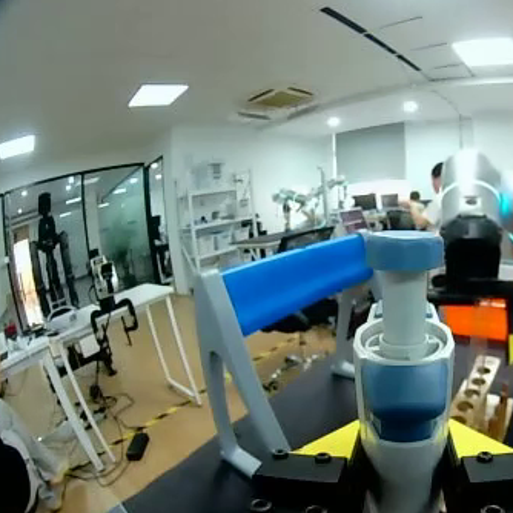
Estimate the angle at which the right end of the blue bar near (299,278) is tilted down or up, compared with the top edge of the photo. Up by 22°
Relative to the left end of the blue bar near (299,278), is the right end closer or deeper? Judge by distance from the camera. Deeper
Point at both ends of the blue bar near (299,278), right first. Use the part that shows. (368,252) and (232,306)
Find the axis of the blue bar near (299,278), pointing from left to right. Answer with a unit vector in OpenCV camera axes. [0.75, -0.21, 0.62]
